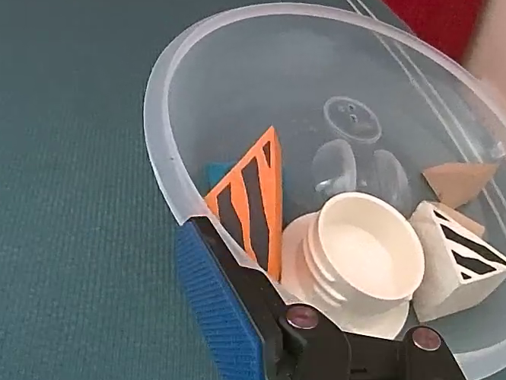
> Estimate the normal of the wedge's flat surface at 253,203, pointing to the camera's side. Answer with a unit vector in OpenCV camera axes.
x=-0.08, y=-0.25, z=-0.96
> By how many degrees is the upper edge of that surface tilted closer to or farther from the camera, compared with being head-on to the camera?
farther by 13 degrees
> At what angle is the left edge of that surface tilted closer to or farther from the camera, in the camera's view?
farther by 4 degrees
